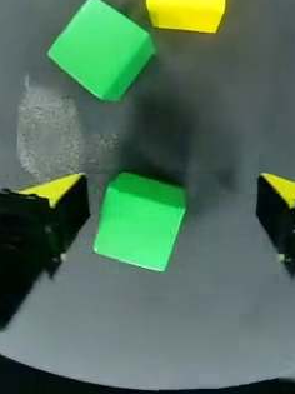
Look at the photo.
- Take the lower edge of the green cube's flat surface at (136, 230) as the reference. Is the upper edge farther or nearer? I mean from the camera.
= nearer
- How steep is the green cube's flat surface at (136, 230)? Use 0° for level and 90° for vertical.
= 1°
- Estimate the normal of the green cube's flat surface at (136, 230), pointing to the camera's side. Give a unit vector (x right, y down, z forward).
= x=-0.13, y=0.31, z=-0.94
